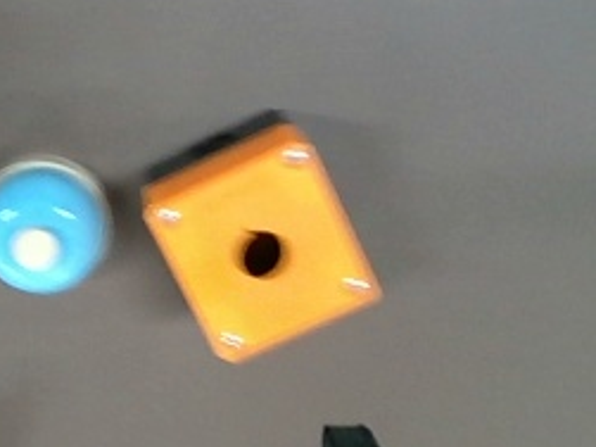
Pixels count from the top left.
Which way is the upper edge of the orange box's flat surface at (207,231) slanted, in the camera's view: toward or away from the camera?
Toward
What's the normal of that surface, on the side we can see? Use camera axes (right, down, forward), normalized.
x=0.17, y=0.32, z=-0.93
